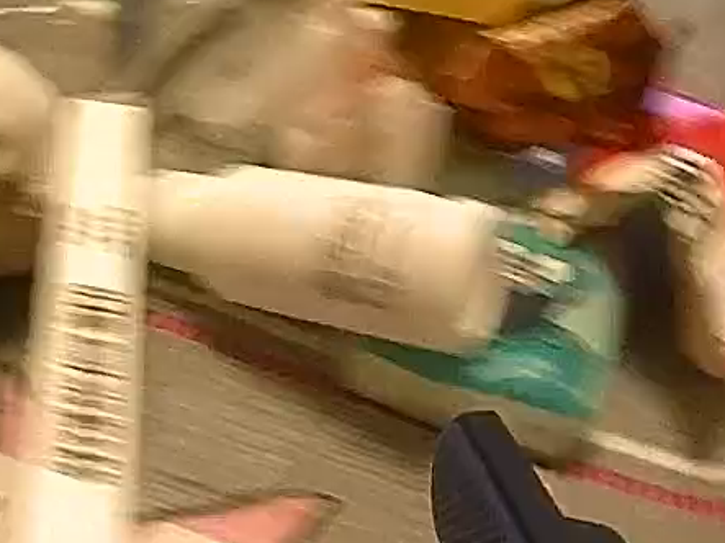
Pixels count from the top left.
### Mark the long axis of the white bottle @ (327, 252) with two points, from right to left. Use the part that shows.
(508, 286) and (145, 216)

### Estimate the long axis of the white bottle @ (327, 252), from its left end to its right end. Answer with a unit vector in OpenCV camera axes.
x=0.90, y=0.18, z=-0.39

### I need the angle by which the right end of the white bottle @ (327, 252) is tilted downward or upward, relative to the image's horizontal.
11° down

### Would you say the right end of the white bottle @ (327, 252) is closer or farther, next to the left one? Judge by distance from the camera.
Closer

